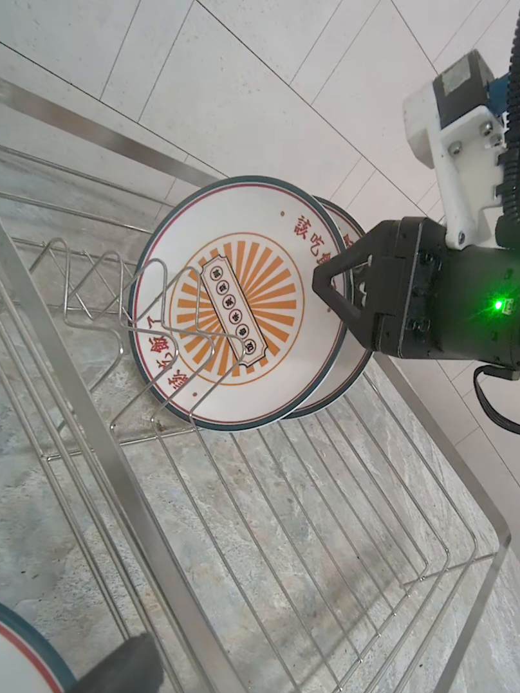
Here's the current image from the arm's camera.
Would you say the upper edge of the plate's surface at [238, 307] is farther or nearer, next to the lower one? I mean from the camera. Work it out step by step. Normal (right, down, forward): (-0.41, -0.24, -0.88)
Result: farther
